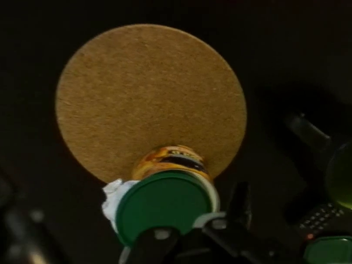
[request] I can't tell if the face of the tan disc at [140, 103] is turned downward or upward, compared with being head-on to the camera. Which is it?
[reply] down
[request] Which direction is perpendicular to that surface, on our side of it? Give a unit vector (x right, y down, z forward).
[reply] (0.03, 0.34, -0.94)
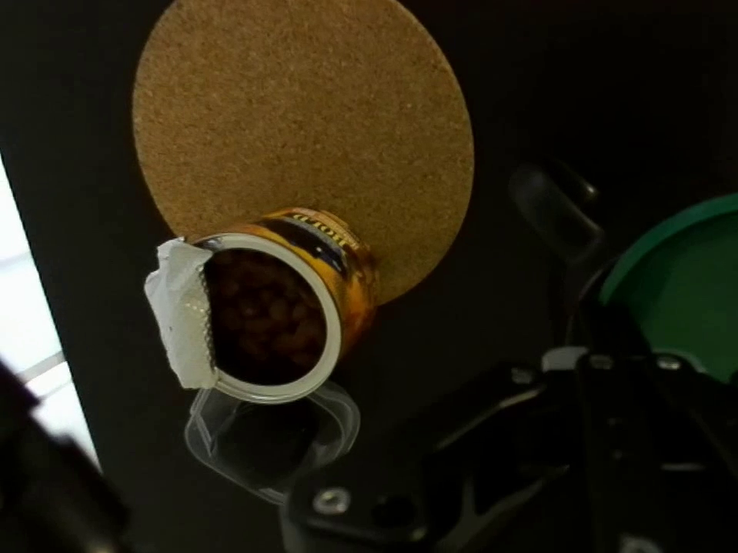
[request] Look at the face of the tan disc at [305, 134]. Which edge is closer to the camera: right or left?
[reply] the right edge
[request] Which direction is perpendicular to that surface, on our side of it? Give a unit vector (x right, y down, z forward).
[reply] (-0.32, 0.33, -0.89)
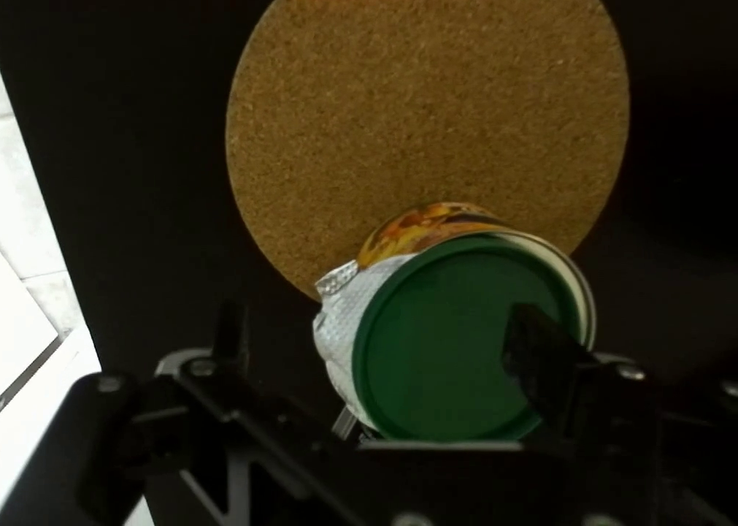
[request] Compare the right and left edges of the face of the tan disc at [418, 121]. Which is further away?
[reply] the right edge
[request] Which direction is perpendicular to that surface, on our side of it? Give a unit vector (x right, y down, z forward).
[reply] (0.15, 0.29, -0.94)
